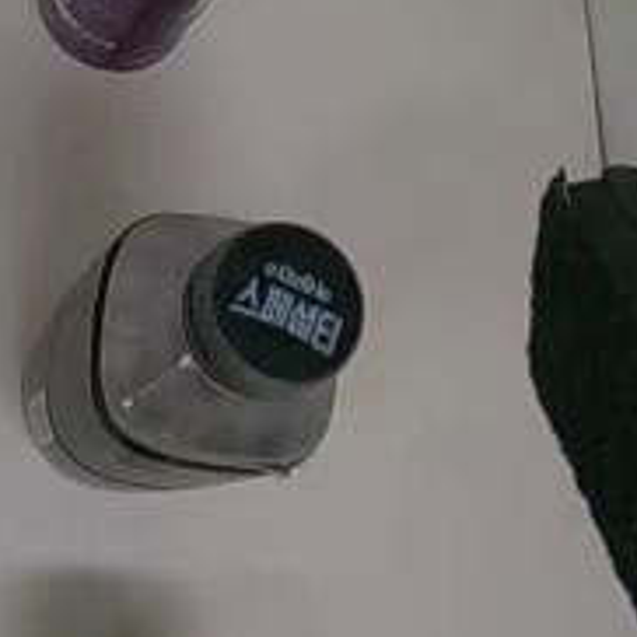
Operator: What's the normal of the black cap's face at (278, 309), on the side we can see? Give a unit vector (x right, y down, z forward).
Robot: (0.37, -0.16, -0.92)
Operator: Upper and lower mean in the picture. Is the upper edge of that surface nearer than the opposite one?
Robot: no
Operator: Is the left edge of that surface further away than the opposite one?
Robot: no
